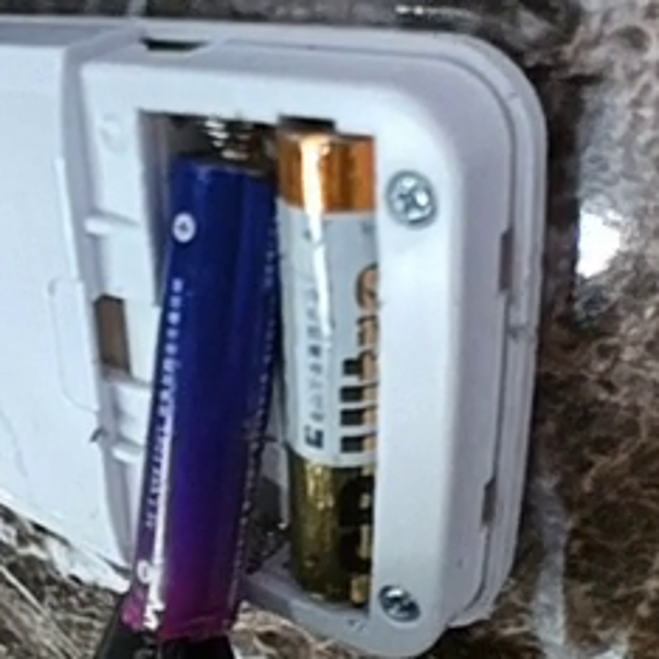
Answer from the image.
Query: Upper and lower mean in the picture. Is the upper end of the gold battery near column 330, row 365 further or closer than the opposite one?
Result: Closer.
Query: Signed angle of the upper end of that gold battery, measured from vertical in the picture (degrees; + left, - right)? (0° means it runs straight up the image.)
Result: 1
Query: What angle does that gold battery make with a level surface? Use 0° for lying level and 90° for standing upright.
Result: 0°.
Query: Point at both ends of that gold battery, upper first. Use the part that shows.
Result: column 323, row 126 and column 331, row 604
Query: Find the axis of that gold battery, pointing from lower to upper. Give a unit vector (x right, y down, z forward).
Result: x=-0.02, y=-0.89, z=-0.45
